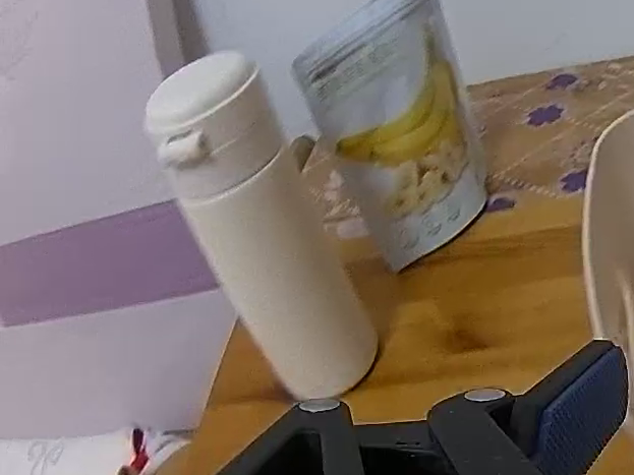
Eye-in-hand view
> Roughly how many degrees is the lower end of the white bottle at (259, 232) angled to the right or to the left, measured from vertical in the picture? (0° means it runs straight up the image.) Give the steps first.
Ends: lower (346, 392); upper (191, 63)
Result: 25° right
